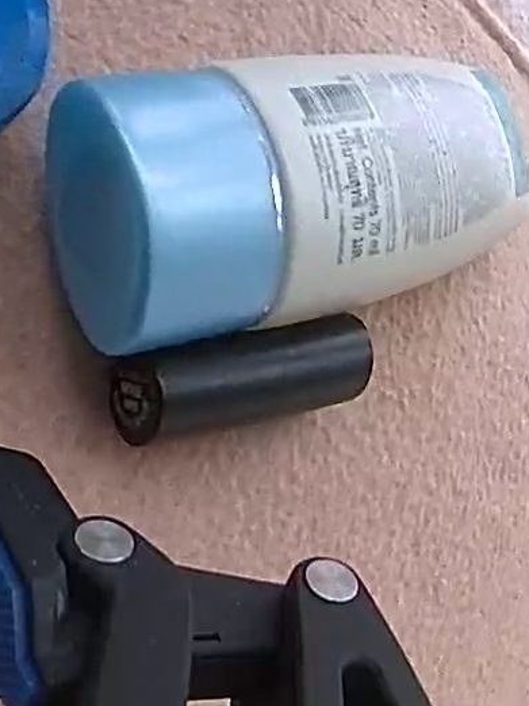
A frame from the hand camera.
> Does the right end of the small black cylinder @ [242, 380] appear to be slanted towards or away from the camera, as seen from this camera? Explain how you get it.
Ends: right [372, 349]; left [109, 404]
Axis, left to right (right, down, forward): x=0.76, y=-0.11, z=0.64
Result: Away from the camera
